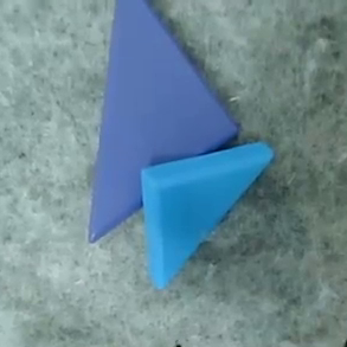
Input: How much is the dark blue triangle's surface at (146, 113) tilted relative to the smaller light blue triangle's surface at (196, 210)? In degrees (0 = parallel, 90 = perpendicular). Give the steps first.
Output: Normal (right, down, forward): [-0.07, -0.10, -0.99]
Other normal: [0.38, 0.42, -0.82]
Result: 41°
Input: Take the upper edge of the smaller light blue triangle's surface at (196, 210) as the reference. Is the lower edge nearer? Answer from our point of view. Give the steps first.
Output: Normal (right, down, forward): [0.38, 0.42, -0.82]
Result: No
